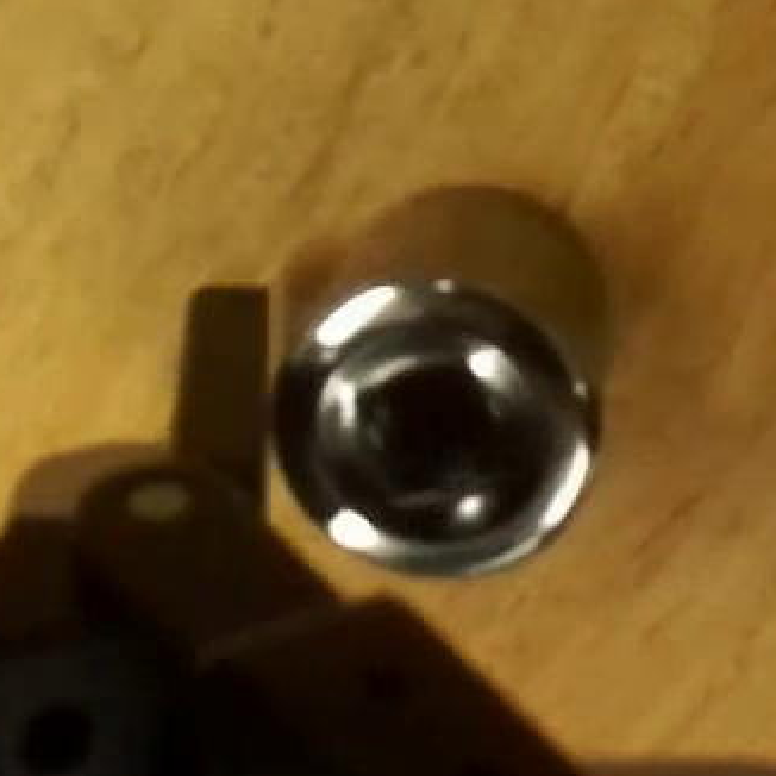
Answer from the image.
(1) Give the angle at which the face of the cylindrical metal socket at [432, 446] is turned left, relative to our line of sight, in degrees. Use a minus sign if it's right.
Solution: 5
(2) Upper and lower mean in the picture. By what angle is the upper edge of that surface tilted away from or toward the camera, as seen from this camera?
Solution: Toward by 26°.
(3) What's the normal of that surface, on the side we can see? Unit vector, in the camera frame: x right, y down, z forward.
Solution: x=-0.10, y=0.41, z=-0.91
